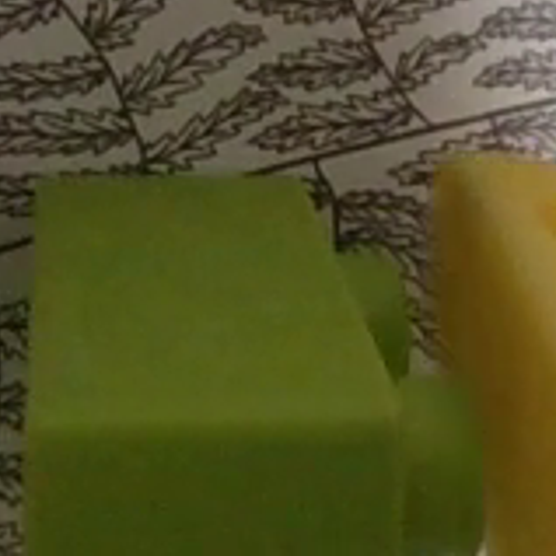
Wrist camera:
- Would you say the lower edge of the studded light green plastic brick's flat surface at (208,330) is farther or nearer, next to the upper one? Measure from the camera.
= Nearer
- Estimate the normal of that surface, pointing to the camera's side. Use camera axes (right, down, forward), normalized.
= [-0.01, -0.89, -0.46]
